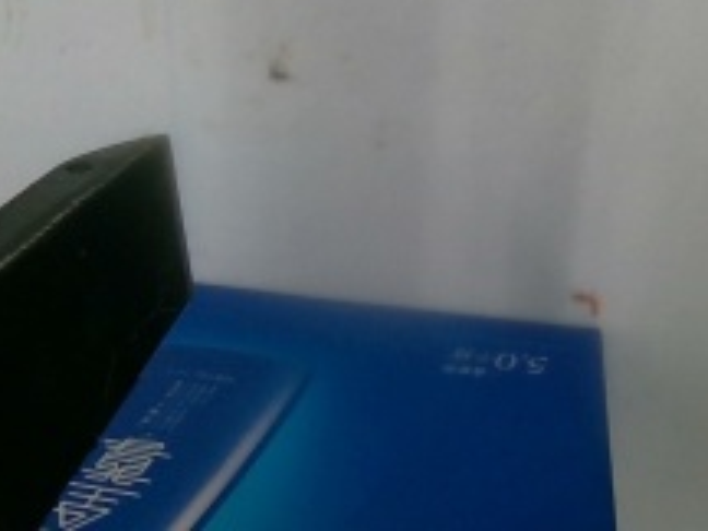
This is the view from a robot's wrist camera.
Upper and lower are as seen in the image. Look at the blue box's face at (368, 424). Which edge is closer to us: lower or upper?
Lower
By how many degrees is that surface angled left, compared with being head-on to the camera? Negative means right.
2
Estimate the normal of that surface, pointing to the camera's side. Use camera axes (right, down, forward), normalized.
x=-0.02, y=-0.89, z=-0.45
